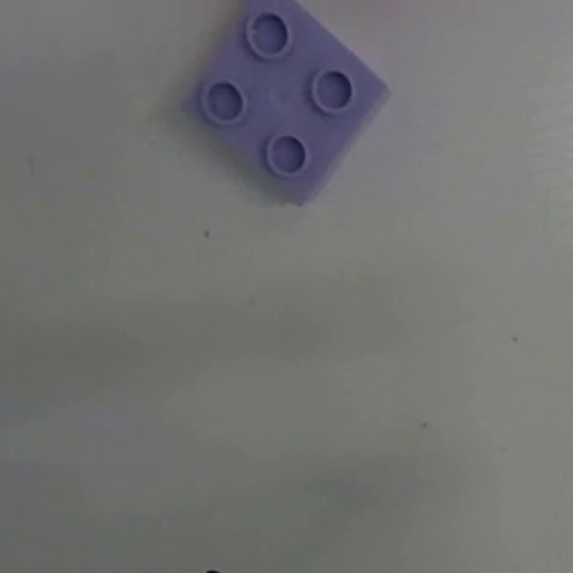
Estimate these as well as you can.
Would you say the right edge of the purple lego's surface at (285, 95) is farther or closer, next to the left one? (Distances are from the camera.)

closer

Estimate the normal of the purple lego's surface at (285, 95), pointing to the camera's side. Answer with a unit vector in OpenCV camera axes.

(-0.17, 0.18, -0.97)

